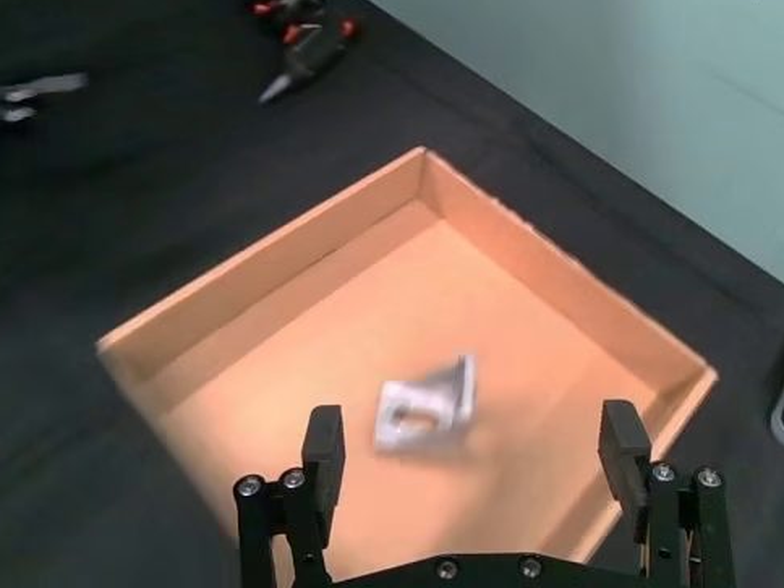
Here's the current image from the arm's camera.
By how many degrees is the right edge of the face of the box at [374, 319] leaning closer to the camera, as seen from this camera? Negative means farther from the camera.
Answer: -5
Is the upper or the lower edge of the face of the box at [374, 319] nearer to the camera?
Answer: lower
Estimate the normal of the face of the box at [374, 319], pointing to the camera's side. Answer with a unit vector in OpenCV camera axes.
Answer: [0.10, -0.56, -0.82]
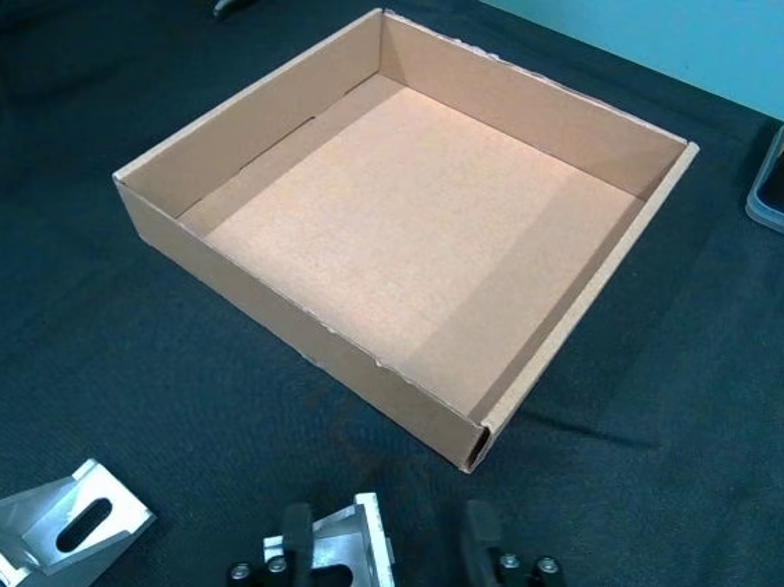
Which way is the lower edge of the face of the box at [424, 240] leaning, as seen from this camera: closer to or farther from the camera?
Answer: closer
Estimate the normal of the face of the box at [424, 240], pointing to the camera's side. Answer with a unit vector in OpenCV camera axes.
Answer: [0.09, -0.61, -0.79]
